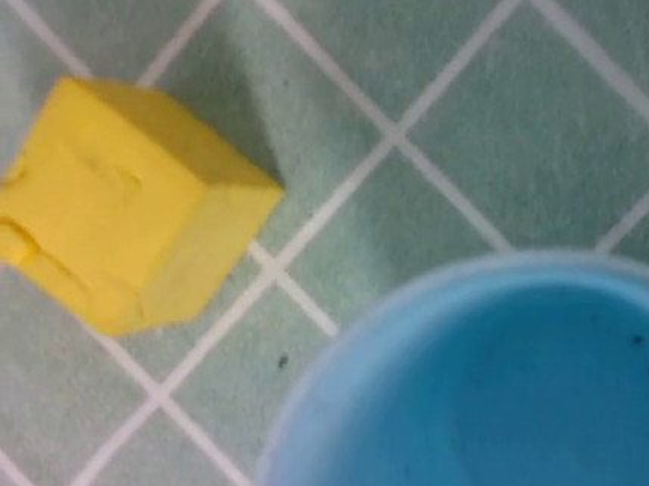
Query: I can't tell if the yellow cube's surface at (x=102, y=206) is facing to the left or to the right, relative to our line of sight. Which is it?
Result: to the left
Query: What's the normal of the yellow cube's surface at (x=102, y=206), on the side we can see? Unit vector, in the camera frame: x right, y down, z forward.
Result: x=-0.21, y=0.04, z=-0.98
